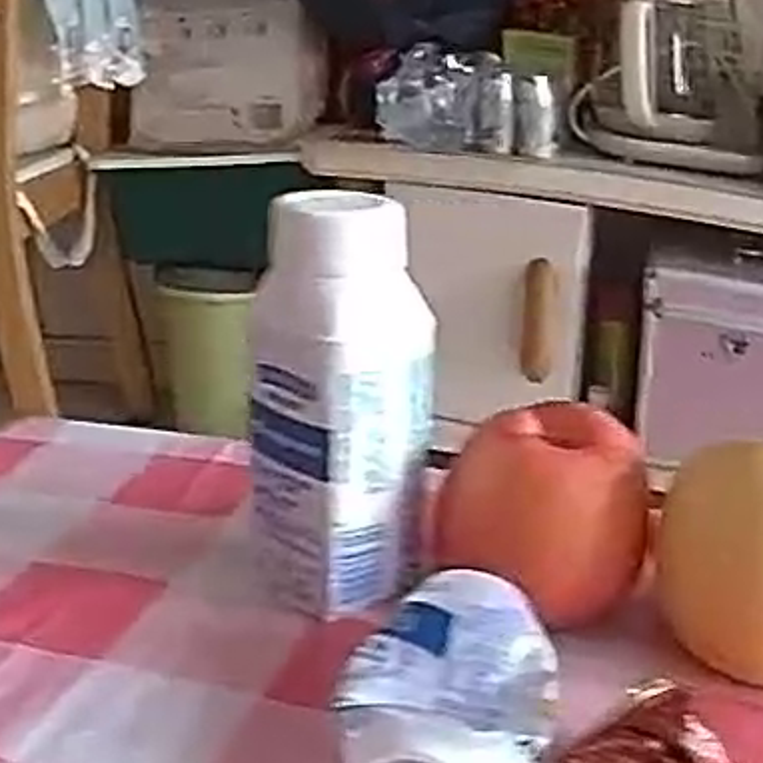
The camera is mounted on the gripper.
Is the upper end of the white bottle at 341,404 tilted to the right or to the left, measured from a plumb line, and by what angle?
2° left
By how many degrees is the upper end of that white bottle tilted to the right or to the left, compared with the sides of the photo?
2° left
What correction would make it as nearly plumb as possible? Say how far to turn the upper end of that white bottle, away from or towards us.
Turn it 3° towards us
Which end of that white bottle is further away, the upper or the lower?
Lower
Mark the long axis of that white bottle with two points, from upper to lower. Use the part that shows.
329,190 and 345,618
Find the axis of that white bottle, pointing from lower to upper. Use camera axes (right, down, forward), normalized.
[-0.01, -0.96, -0.26]
